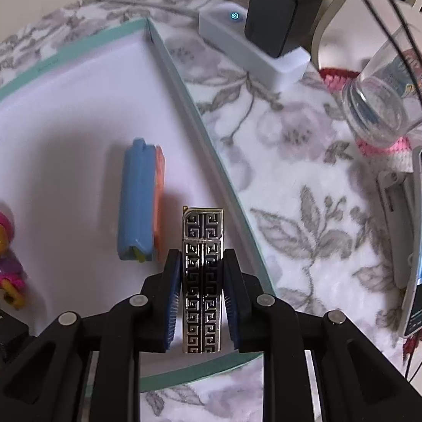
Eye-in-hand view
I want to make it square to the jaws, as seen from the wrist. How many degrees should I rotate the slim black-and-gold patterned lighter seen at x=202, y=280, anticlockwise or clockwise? 0 degrees
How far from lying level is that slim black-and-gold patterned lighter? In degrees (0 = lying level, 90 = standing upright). 10 degrees
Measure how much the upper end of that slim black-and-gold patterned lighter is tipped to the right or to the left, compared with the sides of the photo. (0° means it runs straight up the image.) 0 degrees
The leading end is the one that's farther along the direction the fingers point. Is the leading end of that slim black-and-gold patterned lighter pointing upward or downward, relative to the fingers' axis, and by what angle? 70 degrees up
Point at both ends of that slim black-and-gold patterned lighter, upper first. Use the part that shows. x=202, y=207 and x=201, y=353
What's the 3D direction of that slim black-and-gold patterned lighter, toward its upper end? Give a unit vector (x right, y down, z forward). [0.00, -1.00, 0.02]
